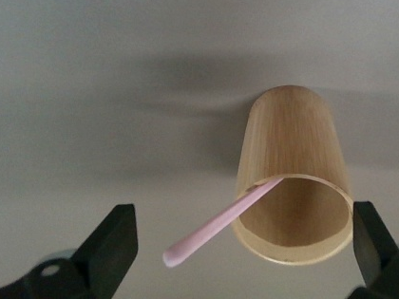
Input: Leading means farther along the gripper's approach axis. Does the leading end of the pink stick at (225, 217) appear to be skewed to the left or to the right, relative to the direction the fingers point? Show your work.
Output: Ends: right (280, 175); left (164, 263)
Axis, left to right (right, down, forward): x=0.58, y=-0.22, z=0.79
Fingers: x=0.17, y=-0.31, z=0.93
Result: Right.
